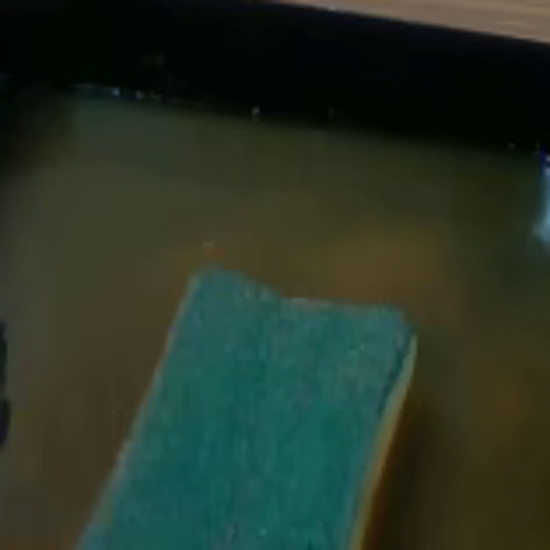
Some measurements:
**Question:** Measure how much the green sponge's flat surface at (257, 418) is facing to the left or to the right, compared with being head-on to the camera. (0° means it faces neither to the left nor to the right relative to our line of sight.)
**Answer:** 1° to the right

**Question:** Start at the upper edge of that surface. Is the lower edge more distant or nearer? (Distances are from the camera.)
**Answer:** nearer

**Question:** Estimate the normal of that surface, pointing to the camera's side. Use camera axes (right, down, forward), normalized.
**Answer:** (0.03, -0.65, -0.76)

